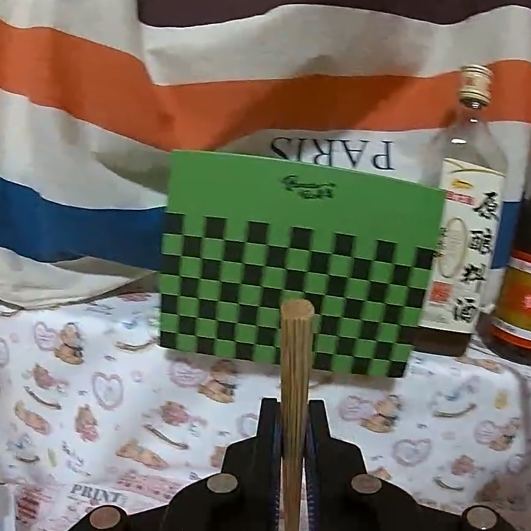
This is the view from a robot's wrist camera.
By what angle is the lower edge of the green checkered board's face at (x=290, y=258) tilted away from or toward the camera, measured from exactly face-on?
away by 11°
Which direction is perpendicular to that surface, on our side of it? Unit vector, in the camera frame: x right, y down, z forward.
[-0.06, 0.21, -0.98]
